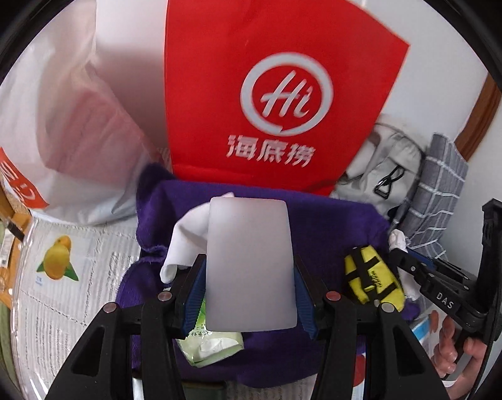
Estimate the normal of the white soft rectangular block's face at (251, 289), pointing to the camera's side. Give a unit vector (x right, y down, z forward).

x=0.14, y=-0.36, z=-0.92

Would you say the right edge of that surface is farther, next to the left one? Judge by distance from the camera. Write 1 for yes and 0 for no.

1

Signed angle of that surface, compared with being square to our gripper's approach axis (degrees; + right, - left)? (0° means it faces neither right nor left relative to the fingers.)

8

